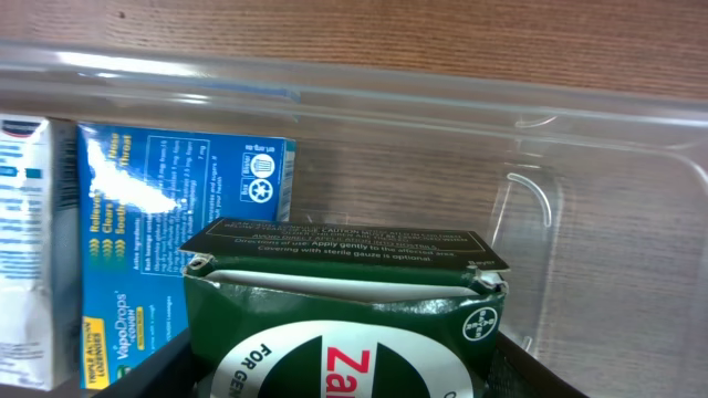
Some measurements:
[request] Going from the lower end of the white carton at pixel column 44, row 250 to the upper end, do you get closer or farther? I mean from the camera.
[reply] closer
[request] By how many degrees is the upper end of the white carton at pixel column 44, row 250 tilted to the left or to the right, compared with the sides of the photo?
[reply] 1 degree right
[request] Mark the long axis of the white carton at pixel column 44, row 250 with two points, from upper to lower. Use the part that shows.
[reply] column 46, row 118 and column 41, row 391
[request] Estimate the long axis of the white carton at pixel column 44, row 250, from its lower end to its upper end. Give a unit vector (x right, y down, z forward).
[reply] (0.11, -0.99, -0.11)
